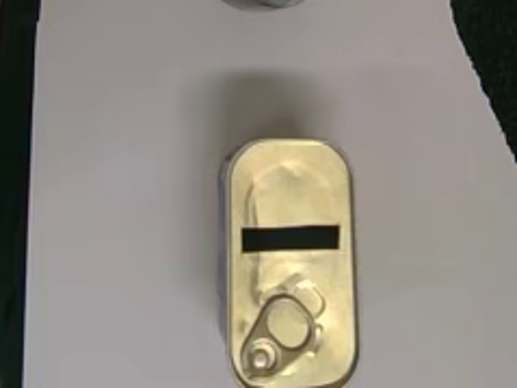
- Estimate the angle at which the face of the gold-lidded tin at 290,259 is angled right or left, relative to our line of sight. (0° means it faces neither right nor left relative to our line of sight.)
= right by 10 degrees
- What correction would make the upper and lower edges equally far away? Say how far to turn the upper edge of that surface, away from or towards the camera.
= turn it away from the camera by 8 degrees
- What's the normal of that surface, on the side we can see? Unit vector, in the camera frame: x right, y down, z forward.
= (0.14, 0.07, -0.99)
